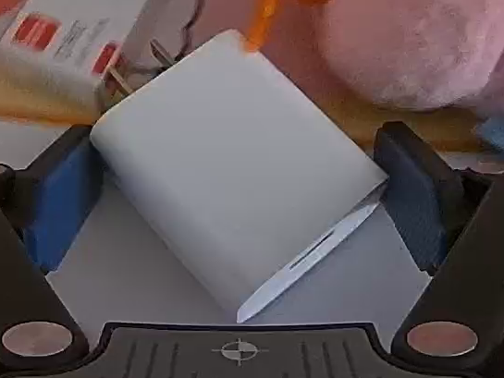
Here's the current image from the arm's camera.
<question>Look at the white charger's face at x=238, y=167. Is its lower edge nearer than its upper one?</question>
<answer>Yes.</answer>
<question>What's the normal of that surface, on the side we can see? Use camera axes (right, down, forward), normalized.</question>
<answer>[-0.02, -0.30, -0.95]</answer>
